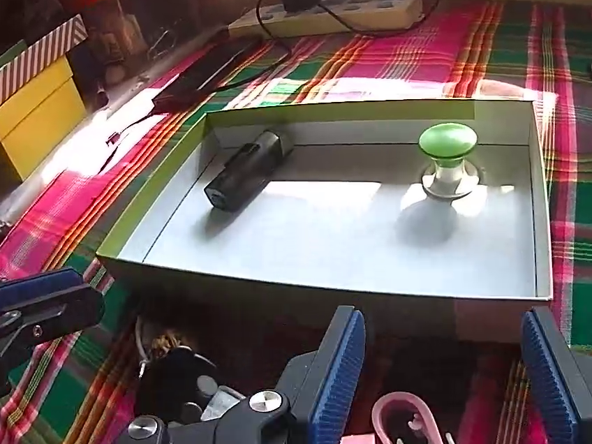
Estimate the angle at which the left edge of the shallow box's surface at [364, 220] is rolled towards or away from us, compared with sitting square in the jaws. 5° away.
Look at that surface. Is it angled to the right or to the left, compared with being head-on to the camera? Left.
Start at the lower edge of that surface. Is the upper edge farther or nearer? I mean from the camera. Farther.
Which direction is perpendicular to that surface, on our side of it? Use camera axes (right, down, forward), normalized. (-0.31, -0.68, -0.67)
